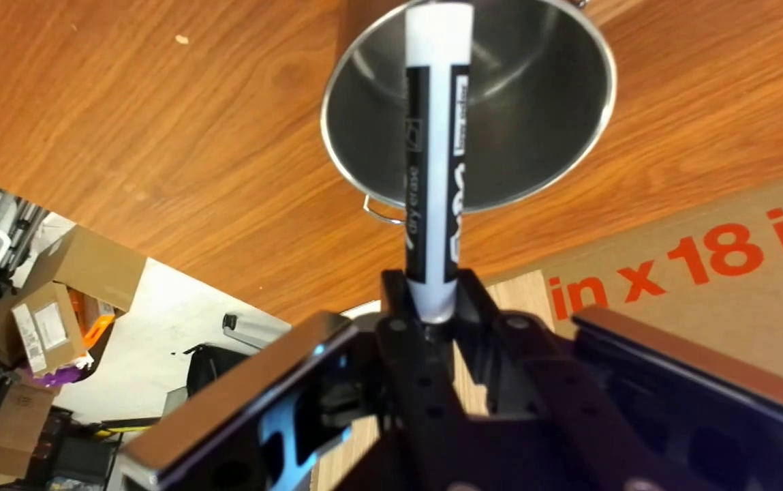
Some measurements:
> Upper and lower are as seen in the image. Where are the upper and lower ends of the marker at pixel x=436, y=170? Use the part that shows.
x=439, y=2 and x=434, y=323
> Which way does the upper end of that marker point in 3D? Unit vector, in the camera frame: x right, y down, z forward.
[-0.02, -0.94, -0.35]
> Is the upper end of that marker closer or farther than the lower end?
Closer
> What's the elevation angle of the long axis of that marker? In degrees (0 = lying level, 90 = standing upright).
35 deg
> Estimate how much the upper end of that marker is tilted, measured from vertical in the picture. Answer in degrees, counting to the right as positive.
1
